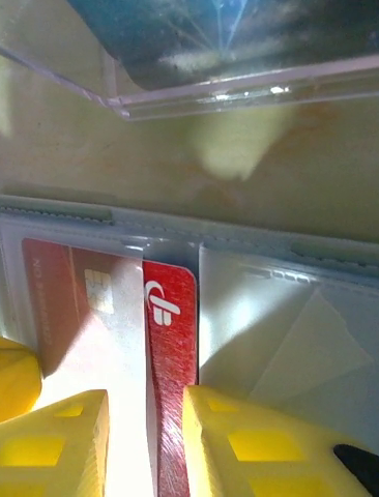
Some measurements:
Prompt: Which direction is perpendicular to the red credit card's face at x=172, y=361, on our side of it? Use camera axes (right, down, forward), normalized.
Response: x=-0.51, y=0.28, z=-0.81

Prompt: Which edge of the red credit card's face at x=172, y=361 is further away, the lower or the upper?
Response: lower

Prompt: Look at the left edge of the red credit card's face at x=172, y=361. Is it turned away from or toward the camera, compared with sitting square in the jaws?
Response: away

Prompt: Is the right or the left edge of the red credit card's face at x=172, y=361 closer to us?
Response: right

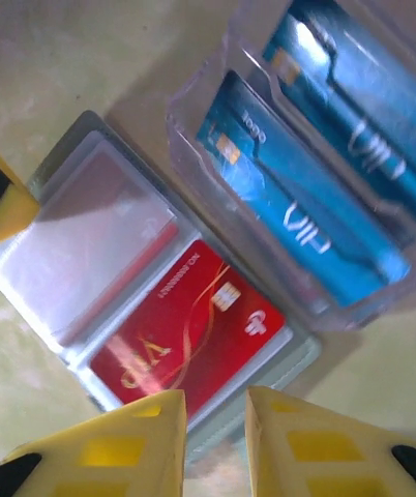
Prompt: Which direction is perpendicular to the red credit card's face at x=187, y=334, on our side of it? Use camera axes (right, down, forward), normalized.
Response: x=-0.26, y=0.02, z=-0.97

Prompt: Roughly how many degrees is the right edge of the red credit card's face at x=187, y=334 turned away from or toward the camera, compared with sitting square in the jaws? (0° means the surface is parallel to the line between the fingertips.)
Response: 14 degrees toward

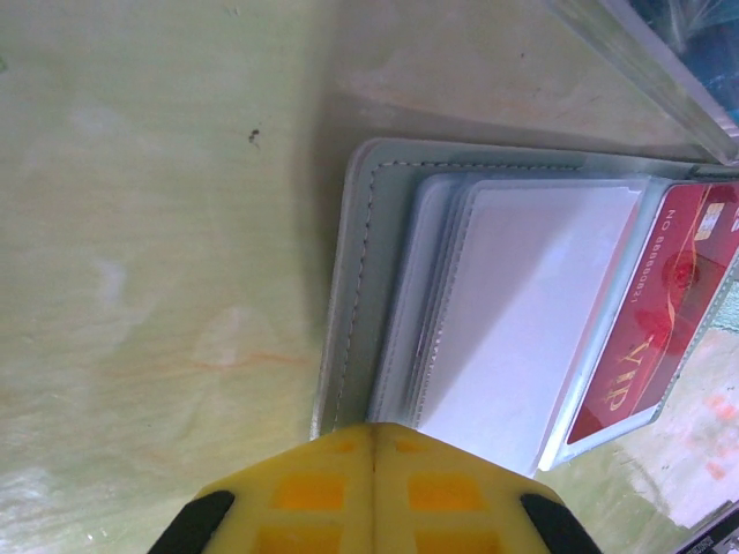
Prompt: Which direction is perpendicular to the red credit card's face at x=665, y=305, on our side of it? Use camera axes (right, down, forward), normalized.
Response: x=0.48, y=0.43, z=-0.76

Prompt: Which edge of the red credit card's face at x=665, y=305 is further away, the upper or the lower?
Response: lower

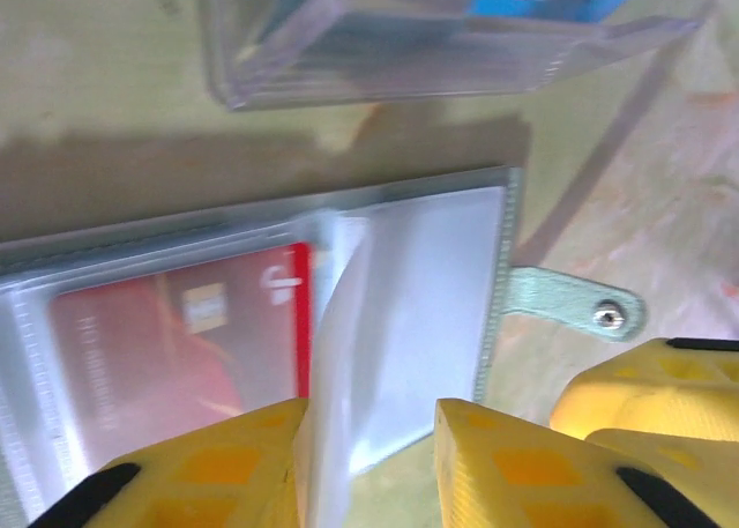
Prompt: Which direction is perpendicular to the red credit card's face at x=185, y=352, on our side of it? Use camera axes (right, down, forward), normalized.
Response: x=0.60, y=0.34, z=-0.72

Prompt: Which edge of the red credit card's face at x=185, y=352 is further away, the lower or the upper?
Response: lower

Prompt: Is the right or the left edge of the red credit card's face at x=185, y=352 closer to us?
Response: left

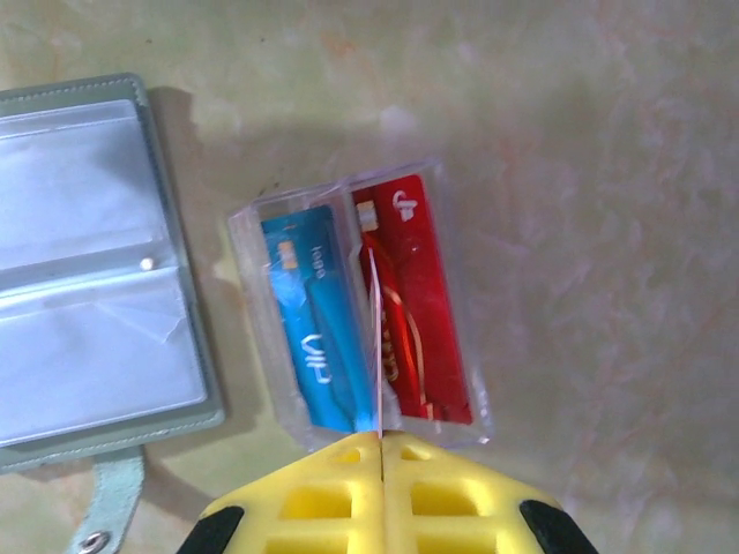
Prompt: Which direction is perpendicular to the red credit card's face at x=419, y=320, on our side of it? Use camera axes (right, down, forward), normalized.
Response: x=-0.51, y=0.26, z=-0.82

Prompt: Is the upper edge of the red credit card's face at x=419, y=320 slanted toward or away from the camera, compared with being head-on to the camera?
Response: toward

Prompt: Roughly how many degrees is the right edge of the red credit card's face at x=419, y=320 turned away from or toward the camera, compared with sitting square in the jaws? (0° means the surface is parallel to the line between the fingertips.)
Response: 30 degrees toward

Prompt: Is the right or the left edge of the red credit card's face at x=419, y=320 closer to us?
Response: right

